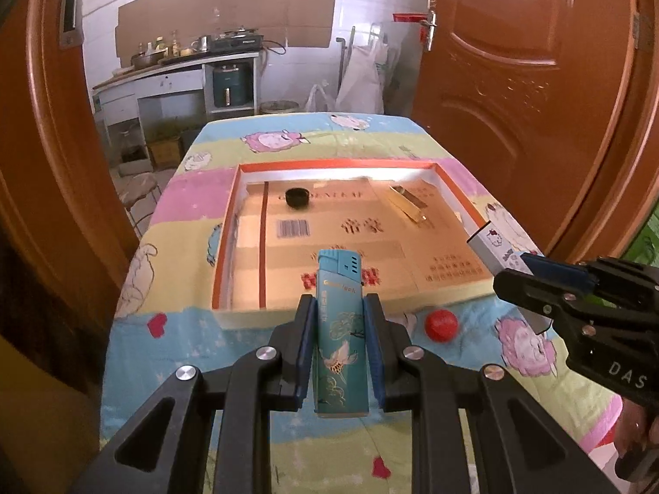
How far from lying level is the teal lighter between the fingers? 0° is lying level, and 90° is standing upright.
11°.
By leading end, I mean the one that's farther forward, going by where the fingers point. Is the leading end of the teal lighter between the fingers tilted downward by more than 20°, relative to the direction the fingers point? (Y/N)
N
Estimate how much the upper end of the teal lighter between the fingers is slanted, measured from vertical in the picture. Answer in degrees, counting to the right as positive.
-2
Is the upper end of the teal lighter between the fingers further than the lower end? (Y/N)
Y
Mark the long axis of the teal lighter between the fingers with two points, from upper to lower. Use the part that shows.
(x=337, y=249) and (x=343, y=417)
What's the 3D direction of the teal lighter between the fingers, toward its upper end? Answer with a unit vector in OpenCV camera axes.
[-0.01, -0.85, 0.52]
